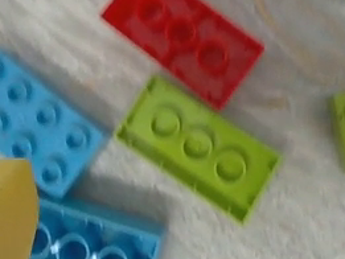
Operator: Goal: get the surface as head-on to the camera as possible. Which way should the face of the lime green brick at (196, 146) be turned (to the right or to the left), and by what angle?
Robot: Turn it 8 degrees right.
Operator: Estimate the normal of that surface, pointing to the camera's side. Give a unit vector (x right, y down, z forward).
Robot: (-0.18, 0.06, -0.98)
